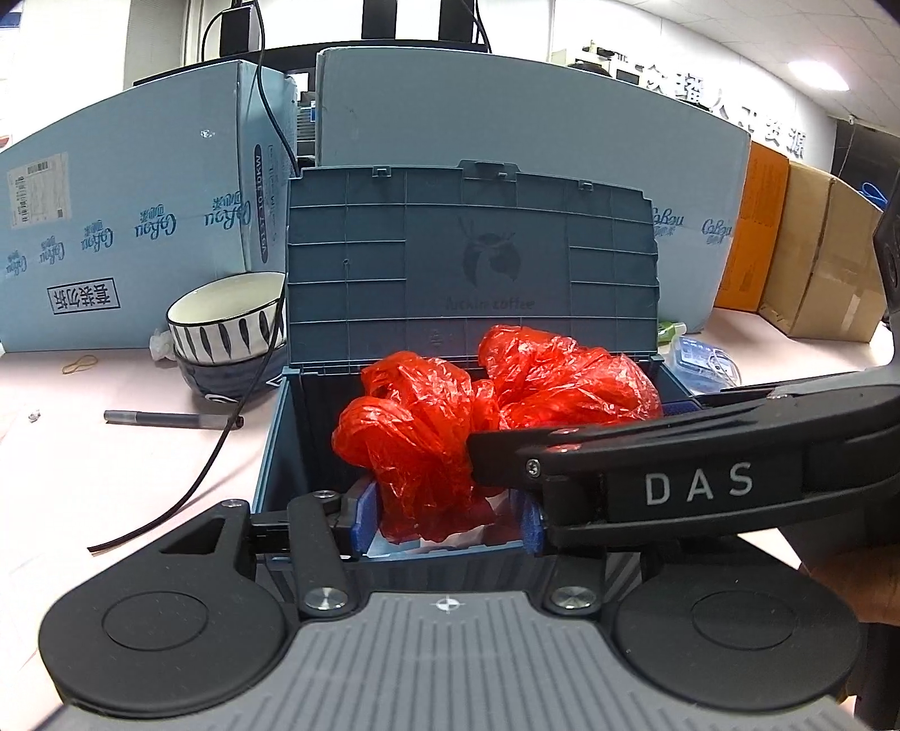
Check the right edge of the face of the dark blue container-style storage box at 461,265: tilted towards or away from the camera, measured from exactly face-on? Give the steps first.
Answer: Normal (right, down, forward): [0.17, 0.11, -0.98]
Result: away
